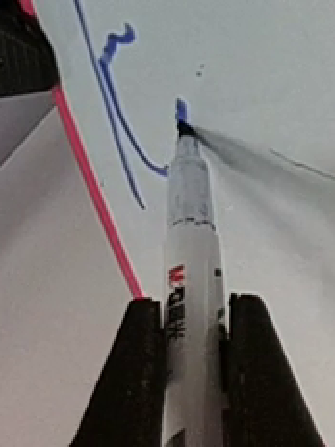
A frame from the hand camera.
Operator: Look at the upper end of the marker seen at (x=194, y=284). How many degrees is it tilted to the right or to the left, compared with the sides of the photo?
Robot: Left by 1 degree
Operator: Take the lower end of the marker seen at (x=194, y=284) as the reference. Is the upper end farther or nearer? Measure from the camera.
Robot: Farther
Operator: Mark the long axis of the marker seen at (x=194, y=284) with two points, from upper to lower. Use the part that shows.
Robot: (x=191, y=122) and (x=199, y=446)
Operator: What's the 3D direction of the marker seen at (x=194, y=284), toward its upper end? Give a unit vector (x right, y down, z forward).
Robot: (0.02, -0.58, 0.81)
